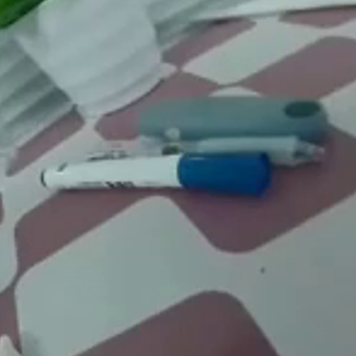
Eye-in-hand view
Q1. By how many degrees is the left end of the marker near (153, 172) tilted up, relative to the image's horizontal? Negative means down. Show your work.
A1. Ends: left (42, 176); right (270, 175)
Result: 0

